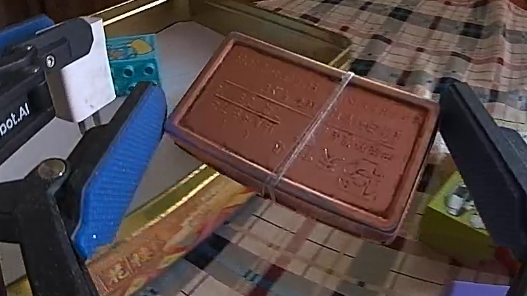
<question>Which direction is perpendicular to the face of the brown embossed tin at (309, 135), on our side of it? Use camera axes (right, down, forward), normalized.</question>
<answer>[-0.14, -0.39, -0.91]</answer>
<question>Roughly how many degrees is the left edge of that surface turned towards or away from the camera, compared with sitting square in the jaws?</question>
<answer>Away by 4 degrees</answer>
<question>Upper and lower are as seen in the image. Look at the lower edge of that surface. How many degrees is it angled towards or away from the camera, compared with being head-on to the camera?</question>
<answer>Towards by 25 degrees</answer>
